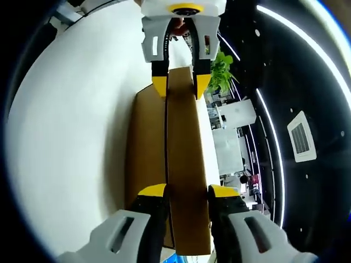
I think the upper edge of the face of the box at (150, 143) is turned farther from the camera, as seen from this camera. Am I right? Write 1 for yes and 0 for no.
1
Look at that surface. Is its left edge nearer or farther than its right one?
Farther.
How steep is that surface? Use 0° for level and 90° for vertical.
86 deg.
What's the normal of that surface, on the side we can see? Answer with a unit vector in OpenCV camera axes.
[-0.57, -0.37, -0.73]
